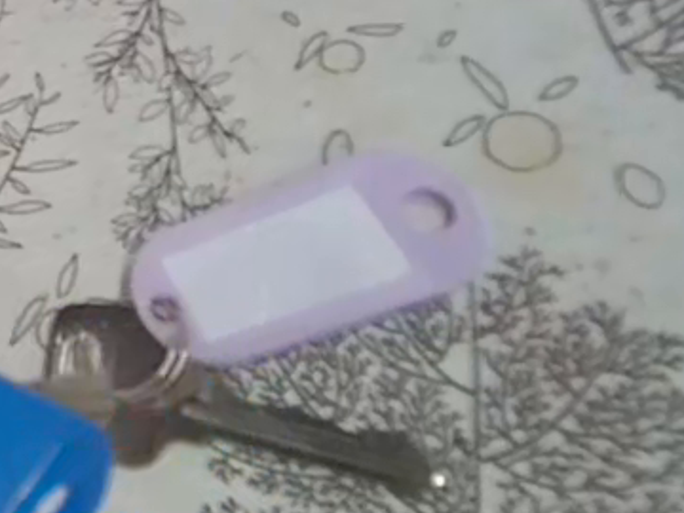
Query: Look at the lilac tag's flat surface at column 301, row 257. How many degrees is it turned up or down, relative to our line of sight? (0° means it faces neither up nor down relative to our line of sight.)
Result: up by 14 deg
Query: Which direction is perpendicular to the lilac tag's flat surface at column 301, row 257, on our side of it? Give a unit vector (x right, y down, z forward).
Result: (-0.05, -0.24, -0.97)
